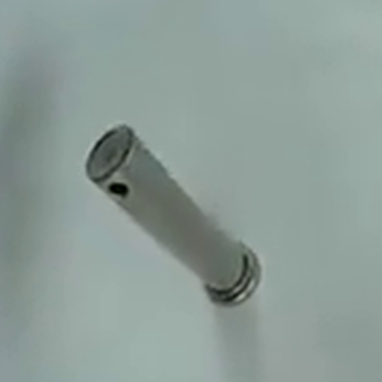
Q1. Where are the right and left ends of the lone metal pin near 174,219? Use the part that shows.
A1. 255,291 and 97,143

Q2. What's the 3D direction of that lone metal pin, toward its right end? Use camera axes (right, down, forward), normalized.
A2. x=0.51, y=0.50, z=0.70

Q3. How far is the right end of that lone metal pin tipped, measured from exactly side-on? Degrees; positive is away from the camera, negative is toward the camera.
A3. 47

